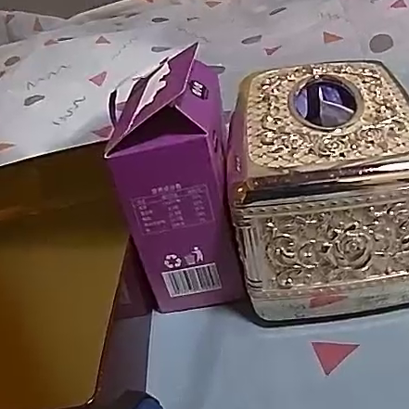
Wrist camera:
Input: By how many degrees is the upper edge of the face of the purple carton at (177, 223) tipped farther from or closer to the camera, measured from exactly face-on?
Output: 33 deg closer
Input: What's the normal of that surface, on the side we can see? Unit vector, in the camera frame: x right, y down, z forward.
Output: [0.01, 0.51, -0.86]
